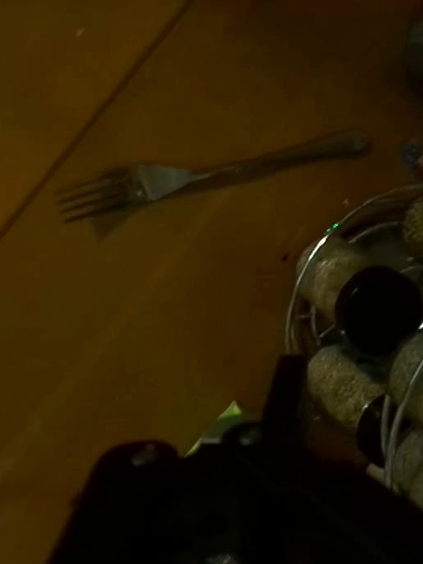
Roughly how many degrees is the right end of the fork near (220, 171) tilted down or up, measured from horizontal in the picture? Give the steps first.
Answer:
Ends: right (369, 141); left (57, 204)
Result: 11° up.
